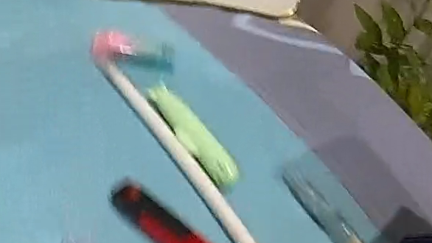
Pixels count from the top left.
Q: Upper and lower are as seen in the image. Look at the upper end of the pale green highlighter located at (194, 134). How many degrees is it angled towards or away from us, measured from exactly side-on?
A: Away by 32°.
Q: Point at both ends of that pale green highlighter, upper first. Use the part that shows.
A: (151, 85) and (235, 185)
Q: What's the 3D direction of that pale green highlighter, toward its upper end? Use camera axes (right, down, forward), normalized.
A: [-0.56, -0.64, 0.52]
